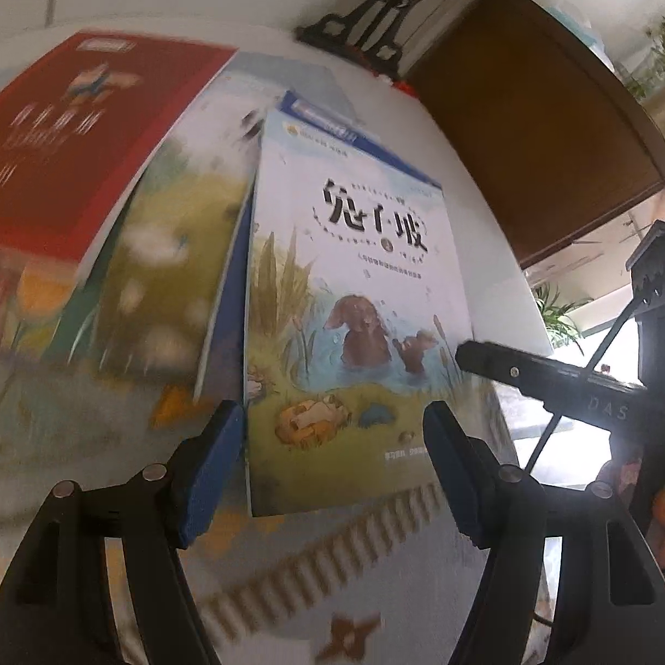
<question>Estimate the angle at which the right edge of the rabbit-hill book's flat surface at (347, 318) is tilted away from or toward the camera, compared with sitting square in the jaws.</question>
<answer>Away from the camera by 33°</answer>
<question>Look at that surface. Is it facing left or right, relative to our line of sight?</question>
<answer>Right</answer>
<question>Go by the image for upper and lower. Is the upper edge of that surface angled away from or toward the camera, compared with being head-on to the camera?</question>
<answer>Away from the camera</answer>
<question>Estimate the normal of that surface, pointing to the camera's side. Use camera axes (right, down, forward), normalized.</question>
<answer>(0.55, -0.29, -0.78)</answer>
